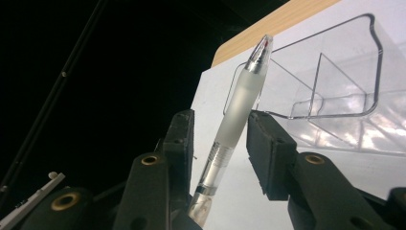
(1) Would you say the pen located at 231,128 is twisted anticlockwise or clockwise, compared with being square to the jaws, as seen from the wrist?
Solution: Clockwise.
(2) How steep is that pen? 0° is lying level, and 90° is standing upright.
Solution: 15°.
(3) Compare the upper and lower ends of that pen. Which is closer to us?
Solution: The upper end.
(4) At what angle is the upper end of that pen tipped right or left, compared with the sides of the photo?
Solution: 22° right.
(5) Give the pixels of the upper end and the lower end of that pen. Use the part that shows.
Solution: 270,35 and 192,222
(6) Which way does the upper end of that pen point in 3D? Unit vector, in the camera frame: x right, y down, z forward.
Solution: (0.29, -0.87, -0.41)
